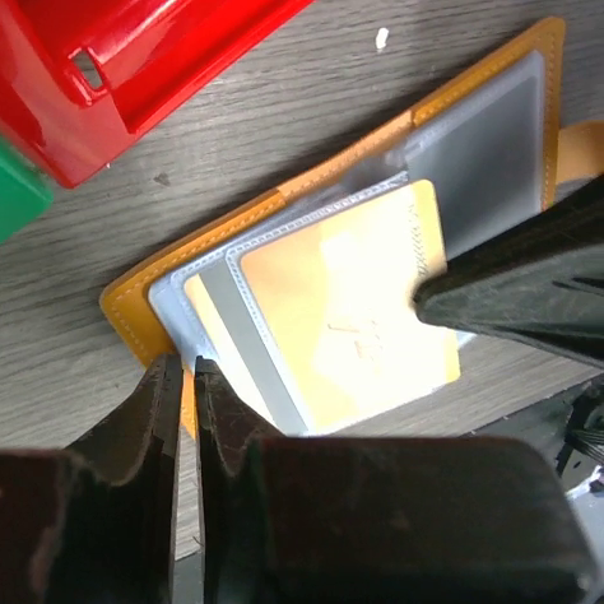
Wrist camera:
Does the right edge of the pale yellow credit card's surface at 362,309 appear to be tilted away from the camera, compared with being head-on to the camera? yes
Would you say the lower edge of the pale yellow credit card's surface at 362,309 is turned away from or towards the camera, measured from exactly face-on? away from the camera
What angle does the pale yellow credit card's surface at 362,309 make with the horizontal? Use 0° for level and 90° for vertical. 12°
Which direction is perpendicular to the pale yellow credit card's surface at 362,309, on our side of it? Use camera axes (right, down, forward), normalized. (0.34, 0.52, -0.79)
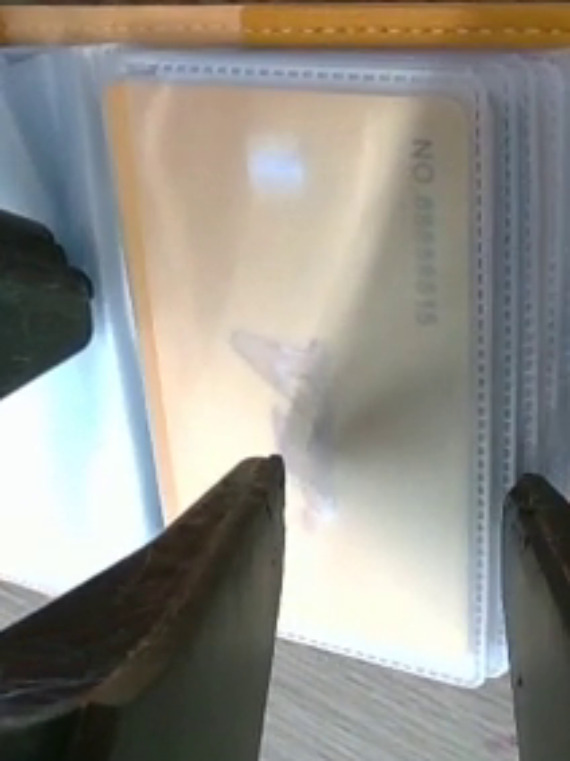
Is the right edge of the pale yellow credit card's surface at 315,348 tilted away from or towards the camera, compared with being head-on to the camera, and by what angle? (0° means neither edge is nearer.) towards the camera by 27°
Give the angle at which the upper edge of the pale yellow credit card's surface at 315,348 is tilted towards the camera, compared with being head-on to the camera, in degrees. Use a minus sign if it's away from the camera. 25
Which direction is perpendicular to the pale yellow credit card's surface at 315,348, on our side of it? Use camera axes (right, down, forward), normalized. (-0.44, 0.42, -0.80)
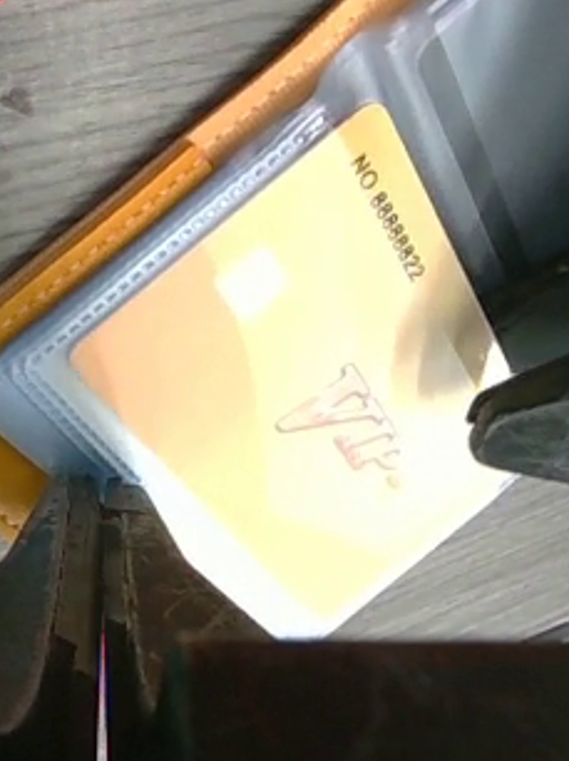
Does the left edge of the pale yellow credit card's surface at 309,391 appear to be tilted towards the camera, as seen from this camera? yes
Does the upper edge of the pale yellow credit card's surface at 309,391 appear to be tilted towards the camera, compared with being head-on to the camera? yes
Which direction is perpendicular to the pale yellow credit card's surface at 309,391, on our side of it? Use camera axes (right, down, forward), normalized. (0.49, 0.44, -0.75)
